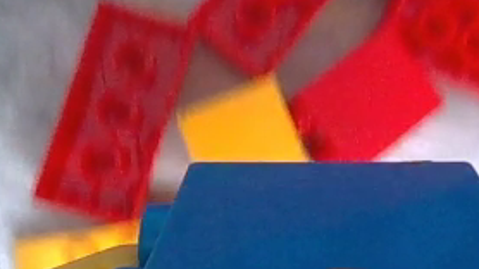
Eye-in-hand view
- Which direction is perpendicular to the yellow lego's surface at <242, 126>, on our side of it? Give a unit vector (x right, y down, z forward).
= x=0.06, y=-0.01, z=-1.00
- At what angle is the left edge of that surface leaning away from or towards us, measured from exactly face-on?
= 4° towards us
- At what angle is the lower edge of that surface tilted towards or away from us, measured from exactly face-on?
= 1° towards us
